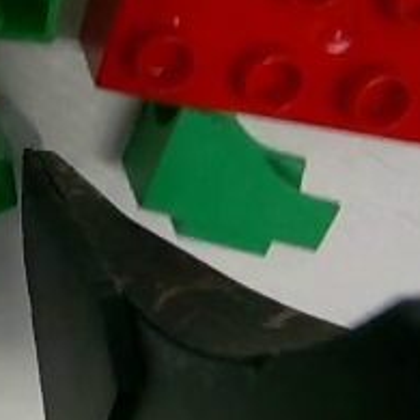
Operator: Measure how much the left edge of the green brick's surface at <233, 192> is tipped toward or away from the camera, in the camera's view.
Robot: 19 deg toward
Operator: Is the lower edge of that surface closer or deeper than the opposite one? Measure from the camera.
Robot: deeper
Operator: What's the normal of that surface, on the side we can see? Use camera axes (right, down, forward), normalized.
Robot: [0.26, 0.52, -0.82]
